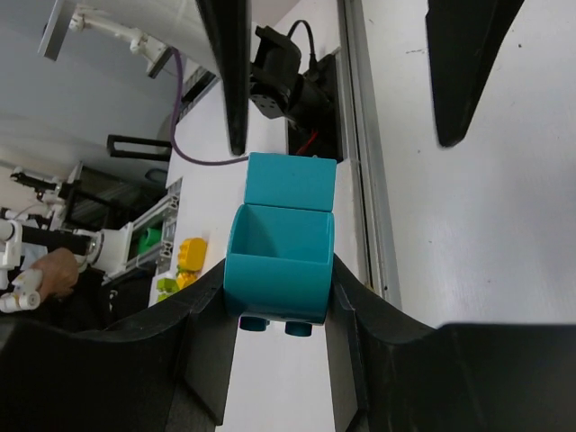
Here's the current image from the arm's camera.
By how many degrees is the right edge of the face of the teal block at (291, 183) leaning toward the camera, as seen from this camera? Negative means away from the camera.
1
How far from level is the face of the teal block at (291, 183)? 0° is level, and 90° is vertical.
47°
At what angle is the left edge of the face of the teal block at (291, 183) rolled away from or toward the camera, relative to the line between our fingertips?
0°
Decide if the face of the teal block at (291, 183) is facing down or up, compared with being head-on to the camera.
up
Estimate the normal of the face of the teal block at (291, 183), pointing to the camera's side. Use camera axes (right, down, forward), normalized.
(-0.02, -0.22, -0.98)
